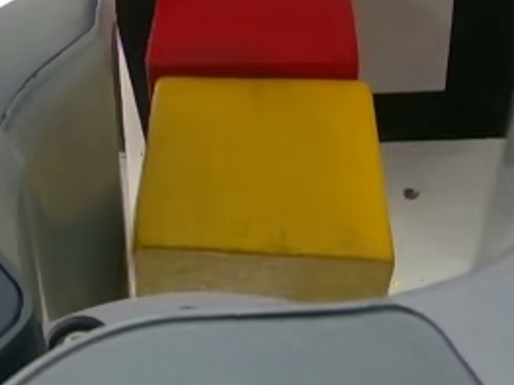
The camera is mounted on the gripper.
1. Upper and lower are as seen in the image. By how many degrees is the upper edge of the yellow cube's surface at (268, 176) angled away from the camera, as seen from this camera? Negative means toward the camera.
36
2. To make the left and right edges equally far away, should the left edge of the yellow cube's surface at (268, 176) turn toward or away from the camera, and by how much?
0 deg
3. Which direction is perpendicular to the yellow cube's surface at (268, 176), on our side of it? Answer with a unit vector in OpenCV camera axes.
(-0.01, -0.58, -0.82)
